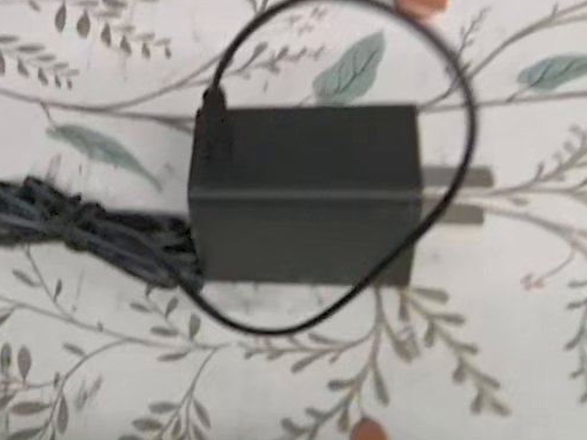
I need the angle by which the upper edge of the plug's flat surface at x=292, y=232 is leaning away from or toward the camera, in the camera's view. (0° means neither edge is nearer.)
toward by 54 deg
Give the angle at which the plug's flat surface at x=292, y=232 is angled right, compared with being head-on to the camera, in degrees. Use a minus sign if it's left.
-1
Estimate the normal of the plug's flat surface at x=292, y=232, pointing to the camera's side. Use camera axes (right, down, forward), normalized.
(-0.01, 0.81, -0.59)
